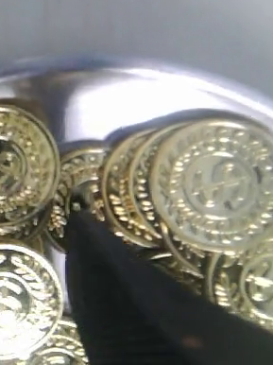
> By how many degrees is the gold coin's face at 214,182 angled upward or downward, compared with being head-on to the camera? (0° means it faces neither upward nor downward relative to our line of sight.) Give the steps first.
Normal (right, down, forward): [0.15, 0.12, -0.98]
Result: down by 7°
